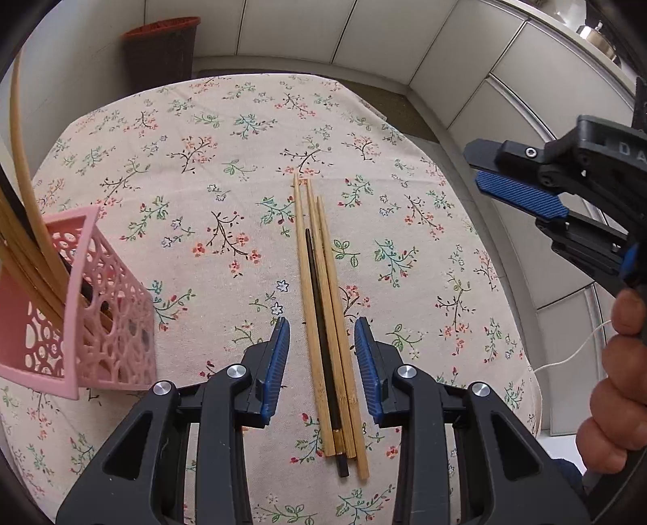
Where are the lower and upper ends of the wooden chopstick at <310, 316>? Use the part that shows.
<329, 456> and <295, 173>
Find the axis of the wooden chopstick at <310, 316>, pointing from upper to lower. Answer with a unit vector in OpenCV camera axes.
[0.13, 0.90, -0.42]
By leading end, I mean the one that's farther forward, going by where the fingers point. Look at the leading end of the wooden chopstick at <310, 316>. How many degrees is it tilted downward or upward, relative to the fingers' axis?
50° up
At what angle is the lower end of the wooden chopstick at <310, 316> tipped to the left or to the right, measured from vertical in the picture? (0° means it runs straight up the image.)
7° right
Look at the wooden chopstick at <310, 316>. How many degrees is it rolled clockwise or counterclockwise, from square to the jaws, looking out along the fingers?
10° CCW
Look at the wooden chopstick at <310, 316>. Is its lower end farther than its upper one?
no
